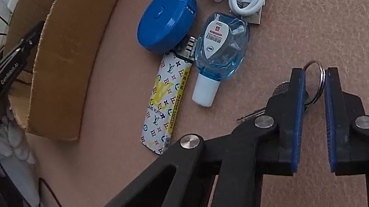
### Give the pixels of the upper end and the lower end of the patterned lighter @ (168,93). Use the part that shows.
(188,34) and (153,152)

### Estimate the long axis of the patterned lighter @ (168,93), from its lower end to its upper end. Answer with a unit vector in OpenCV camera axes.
(0.32, -0.94, -0.13)

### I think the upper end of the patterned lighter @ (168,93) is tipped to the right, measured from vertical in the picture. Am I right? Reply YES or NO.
YES

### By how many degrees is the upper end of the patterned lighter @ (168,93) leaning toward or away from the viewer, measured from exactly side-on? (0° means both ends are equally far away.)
7 degrees toward

